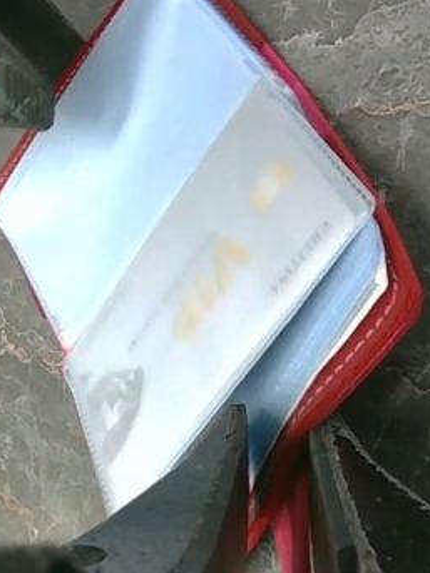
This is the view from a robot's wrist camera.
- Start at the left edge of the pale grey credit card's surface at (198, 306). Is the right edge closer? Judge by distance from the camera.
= yep
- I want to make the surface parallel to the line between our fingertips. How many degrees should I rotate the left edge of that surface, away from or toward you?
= turn it 42 degrees toward me
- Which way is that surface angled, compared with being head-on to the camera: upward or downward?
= up
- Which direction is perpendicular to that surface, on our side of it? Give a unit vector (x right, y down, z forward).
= [-0.74, -0.26, -0.63]
